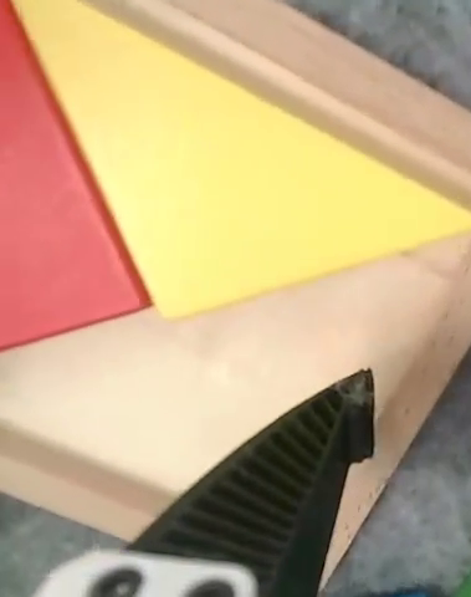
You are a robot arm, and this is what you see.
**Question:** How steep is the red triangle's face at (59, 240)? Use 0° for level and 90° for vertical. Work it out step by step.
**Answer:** Normal (right, down, forward): [-0.27, 0.30, -0.92]
Up: [-0.24, 0.31, -0.92]
Result: 2°

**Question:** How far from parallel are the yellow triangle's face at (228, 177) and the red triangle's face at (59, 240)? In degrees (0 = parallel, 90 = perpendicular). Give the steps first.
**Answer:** Normal (right, down, forward): [-0.26, 0.30, -0.92]
Other normal: [-0.27, 0.30, -0.92]
Result: 1°

